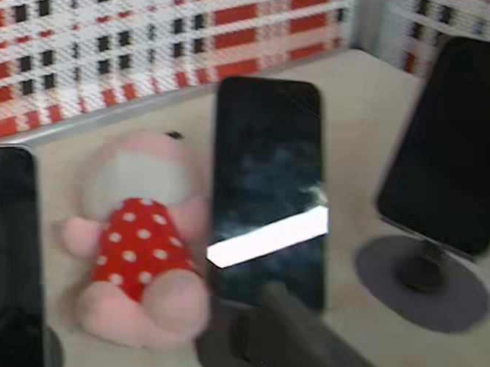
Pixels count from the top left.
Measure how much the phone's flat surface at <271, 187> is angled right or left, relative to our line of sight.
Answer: 10° right
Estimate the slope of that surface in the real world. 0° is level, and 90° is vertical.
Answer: 46°
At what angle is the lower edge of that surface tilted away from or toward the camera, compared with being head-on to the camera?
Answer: 4° toward the camera
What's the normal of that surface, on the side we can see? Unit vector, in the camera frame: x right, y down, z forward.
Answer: (0.13, -0.06, -0.99)
